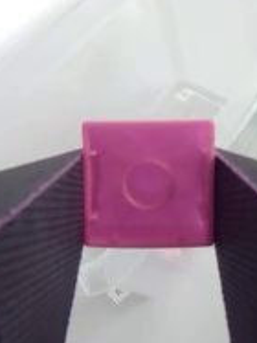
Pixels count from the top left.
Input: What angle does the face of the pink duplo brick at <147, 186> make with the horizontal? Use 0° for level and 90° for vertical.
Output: 40 deg
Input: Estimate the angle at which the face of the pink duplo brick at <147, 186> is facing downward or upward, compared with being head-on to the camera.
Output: Down by 10 deg
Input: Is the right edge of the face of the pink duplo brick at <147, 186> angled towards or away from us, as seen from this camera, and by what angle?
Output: Towards by 1 deg
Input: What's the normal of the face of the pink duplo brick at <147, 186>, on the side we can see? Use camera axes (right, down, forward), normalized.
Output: [-0.06, 0.14, -0.99]
